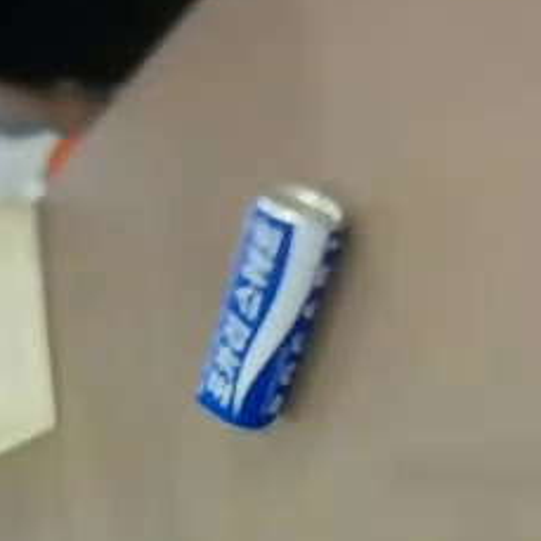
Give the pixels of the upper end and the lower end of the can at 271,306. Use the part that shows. 312,189 and 229,423
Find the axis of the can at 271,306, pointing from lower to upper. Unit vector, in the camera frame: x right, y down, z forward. [0.31, -0.89, -0.32]
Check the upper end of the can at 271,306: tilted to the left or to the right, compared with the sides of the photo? to the right
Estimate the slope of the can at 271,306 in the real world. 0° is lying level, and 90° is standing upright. 2°
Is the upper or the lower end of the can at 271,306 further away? the lower end
